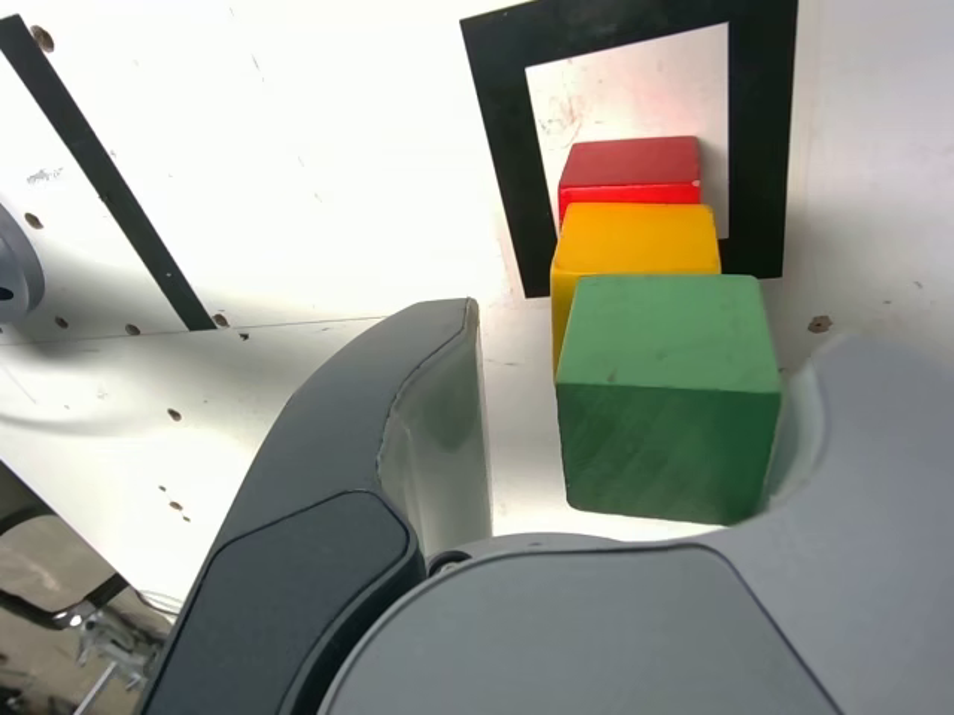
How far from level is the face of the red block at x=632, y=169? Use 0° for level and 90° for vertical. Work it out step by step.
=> Normal (right, down, forward): [-0.15, -0.78, -0.60]
Up: [-0.24, 0.62, -0.75]
Result: 90 degrees
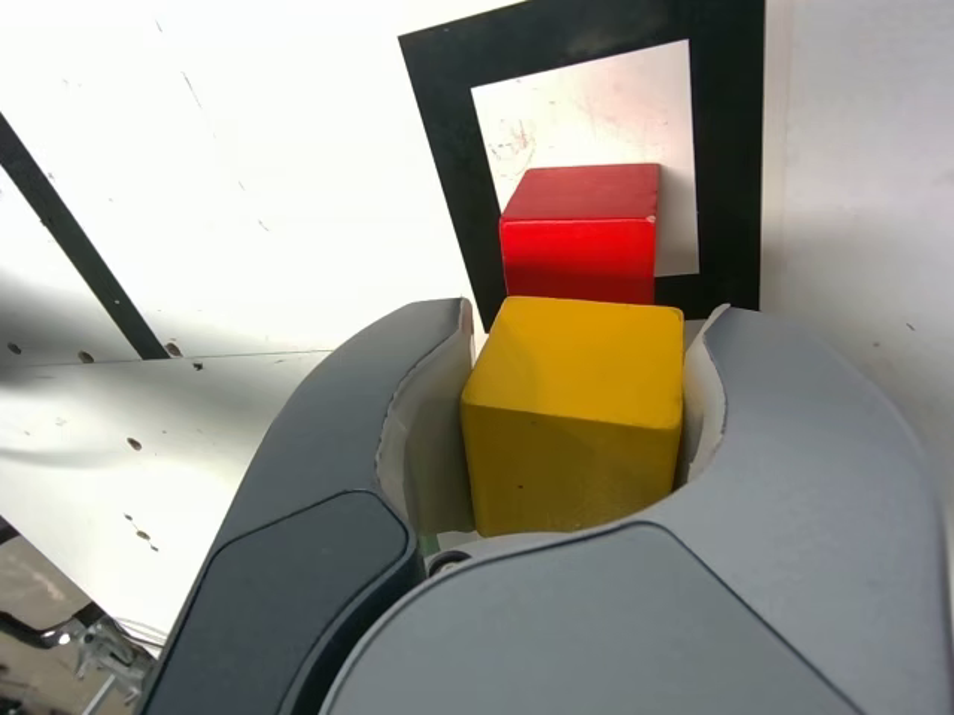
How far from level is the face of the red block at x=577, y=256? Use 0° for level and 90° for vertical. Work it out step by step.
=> Normal (right, down, forward): [-0.28, 0.60, -0.75]
Up: [-0.26, 0.60, -0.75]
Result: 1 degree
